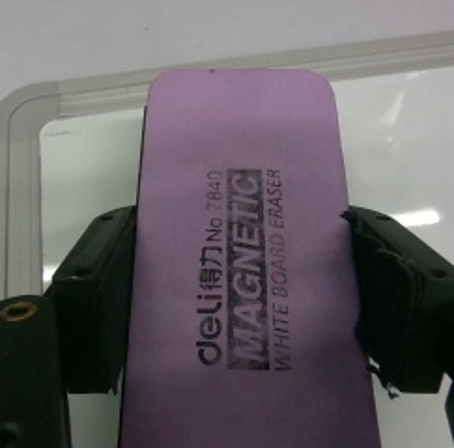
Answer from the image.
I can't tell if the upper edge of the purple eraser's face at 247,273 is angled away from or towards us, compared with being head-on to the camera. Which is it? away
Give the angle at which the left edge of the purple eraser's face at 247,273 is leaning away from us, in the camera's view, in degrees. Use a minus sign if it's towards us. -6
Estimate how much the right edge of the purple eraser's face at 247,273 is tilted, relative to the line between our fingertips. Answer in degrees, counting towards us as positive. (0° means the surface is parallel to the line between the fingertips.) 0
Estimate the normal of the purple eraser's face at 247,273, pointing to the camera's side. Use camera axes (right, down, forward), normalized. x=0.05, y=-0.36, z=-0.93
